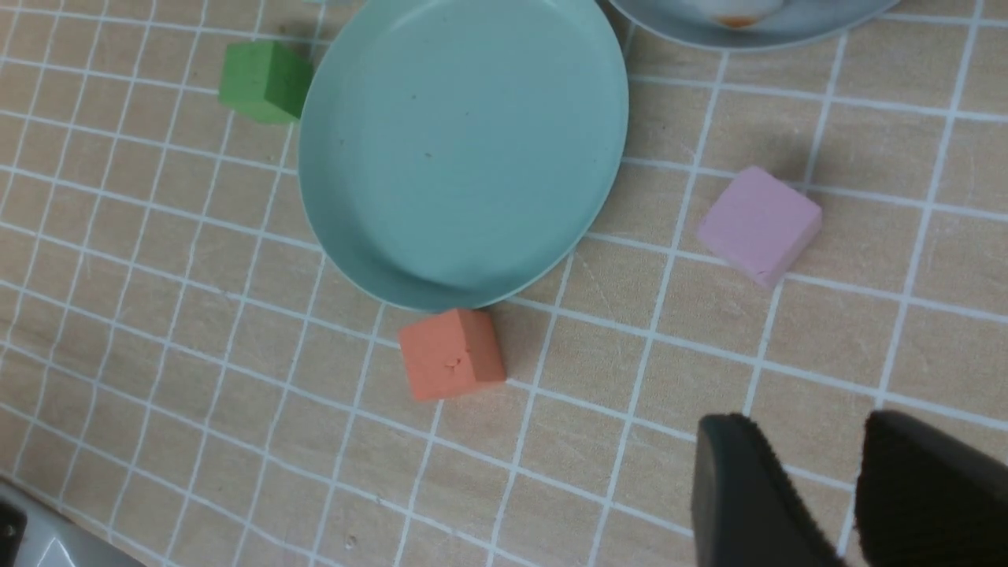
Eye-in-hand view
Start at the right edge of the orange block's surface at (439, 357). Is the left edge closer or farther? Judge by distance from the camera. farther
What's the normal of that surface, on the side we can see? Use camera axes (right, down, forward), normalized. [-0.40, -0.08, -0.91]
